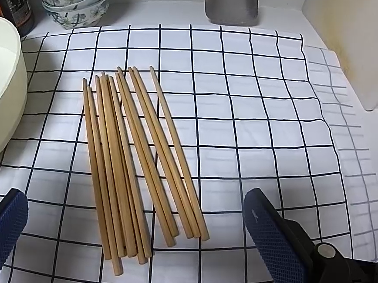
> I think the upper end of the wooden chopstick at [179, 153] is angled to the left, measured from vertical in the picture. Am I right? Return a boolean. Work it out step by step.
Ends: upper [151, 66]; lower [205, 240]
Result: true
